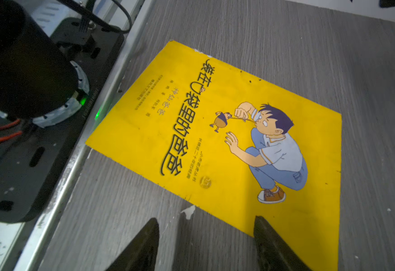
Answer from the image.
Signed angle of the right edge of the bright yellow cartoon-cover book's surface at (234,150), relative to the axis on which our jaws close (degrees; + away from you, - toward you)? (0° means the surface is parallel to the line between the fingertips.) 5
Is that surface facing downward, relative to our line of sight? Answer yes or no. no
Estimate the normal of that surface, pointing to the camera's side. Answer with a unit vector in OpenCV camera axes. x=0.03, y=-0.39, z=-0.92
